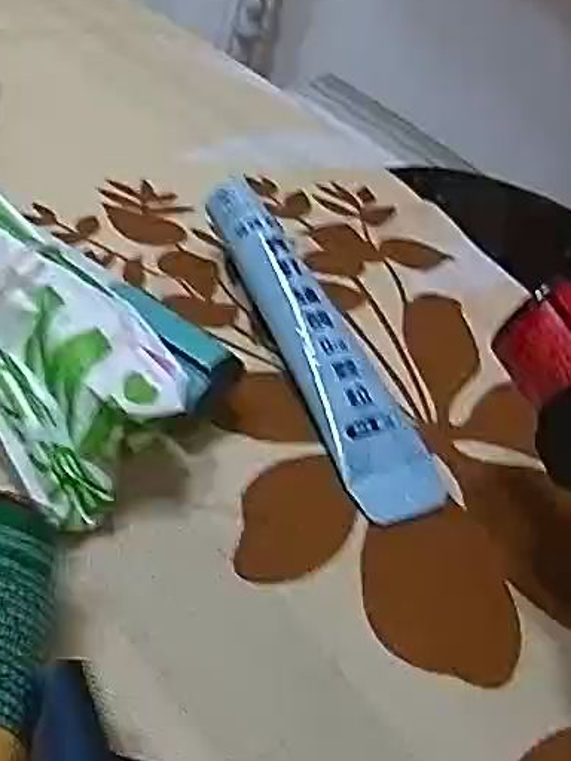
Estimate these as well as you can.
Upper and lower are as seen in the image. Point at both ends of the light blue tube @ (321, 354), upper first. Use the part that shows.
(215, 187) and (415, 526)
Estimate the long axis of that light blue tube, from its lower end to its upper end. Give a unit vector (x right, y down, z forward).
x=-0.47, y=-0.82, z=0.34
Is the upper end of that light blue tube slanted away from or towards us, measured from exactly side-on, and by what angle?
21° away
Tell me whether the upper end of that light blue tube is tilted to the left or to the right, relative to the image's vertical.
left
